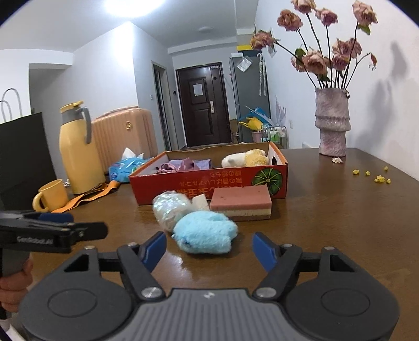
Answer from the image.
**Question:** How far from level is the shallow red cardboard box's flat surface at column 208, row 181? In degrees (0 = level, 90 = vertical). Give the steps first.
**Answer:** Normal (right, down, forward): x=-0.15, y=0.38, z=-0.92
Up: x=-0.13, y=-0.94, z=-0.31
Result: 87°.

